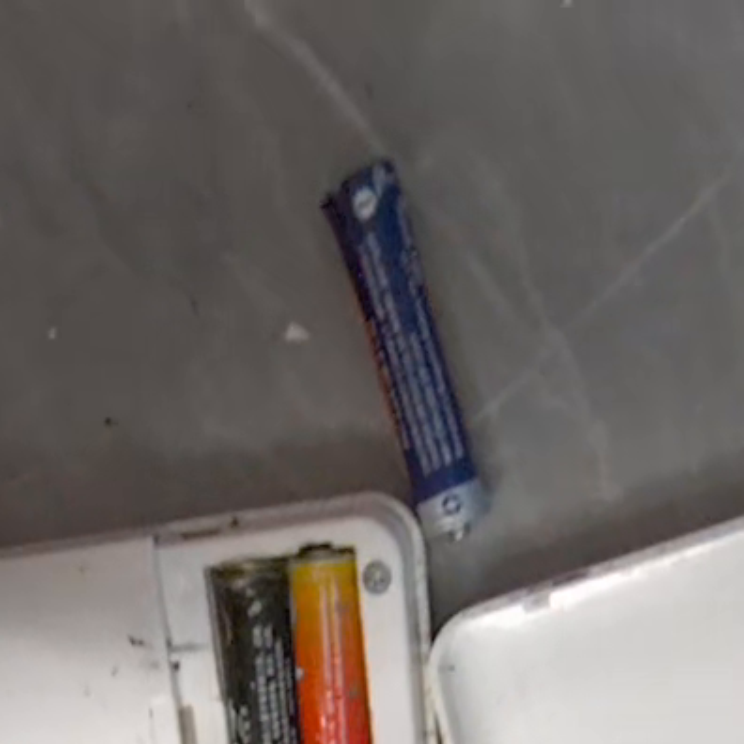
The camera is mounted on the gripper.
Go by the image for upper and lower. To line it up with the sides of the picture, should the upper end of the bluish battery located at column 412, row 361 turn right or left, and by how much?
turn it right by 16 deg

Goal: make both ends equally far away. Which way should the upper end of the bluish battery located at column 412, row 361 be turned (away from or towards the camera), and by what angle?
turn it towards the camera by 3 deg

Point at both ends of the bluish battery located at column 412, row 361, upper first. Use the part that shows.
column 356, row 169 and column 462, row 535

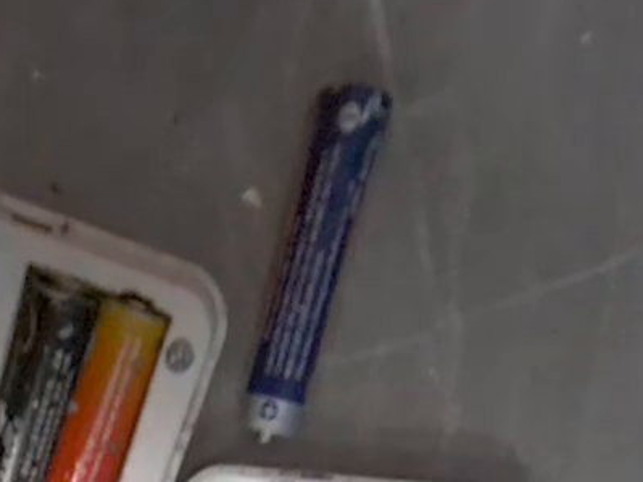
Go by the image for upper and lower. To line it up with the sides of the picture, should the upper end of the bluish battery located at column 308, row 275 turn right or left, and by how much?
turn it left by 15 deg

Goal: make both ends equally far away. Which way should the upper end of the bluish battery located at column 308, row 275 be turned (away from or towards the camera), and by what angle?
turn it towards the camera by 3 deg

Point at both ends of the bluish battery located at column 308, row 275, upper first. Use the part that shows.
column 359, row 83 and column 263, row 442

